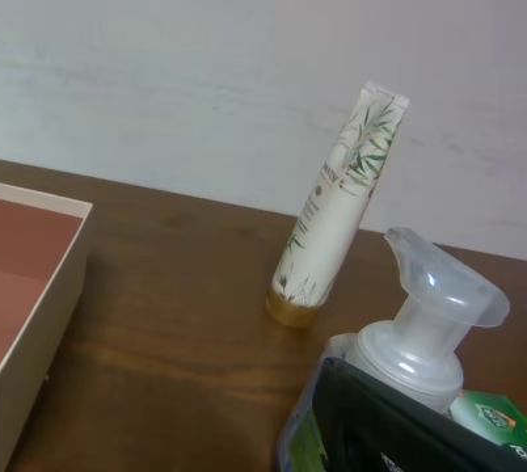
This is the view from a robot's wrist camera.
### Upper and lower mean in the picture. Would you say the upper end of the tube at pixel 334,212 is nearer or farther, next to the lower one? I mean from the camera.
Nearer.

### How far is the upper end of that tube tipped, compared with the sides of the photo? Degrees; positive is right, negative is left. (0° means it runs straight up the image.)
25

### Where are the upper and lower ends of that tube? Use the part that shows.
393,86 and 281,323

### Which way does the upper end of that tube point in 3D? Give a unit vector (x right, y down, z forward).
x=0.33, y=-0.87, z=-0.35

